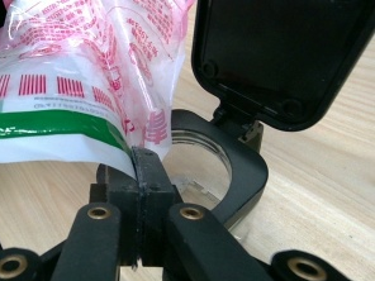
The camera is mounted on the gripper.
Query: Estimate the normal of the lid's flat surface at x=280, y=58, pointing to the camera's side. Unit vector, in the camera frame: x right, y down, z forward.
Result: x=-0.71, y=0.46, z=-0.53
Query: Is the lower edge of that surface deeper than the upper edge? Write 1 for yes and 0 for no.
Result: 1
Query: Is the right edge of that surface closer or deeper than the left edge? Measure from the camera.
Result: closer
